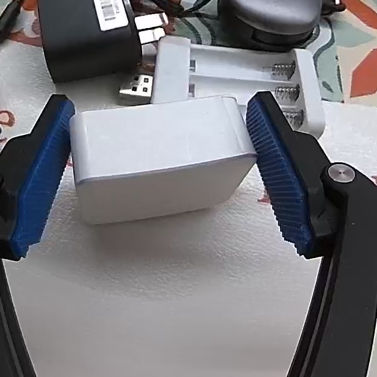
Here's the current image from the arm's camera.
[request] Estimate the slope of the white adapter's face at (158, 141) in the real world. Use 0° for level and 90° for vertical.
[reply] 1 degree
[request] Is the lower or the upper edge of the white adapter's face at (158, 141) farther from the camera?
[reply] upper
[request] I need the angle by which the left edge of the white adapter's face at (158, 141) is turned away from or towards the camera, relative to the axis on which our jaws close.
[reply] 4 degrees towards
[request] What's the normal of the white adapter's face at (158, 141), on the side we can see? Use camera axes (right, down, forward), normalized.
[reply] (0.14, -0.32, -0.94)
